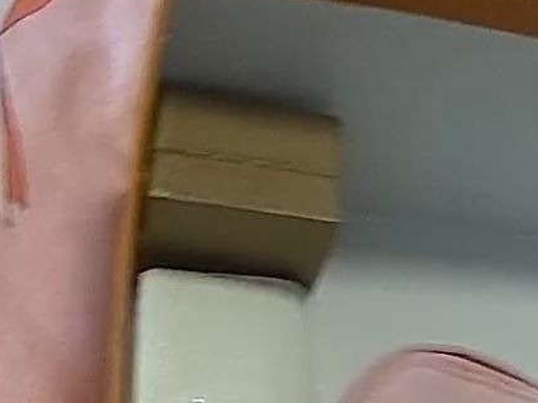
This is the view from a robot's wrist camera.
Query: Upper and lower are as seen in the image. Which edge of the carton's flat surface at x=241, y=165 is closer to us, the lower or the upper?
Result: lower
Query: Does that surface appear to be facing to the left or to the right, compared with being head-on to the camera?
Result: right
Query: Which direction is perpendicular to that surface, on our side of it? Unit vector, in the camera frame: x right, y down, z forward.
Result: [0.21, -0.57, -0.79]
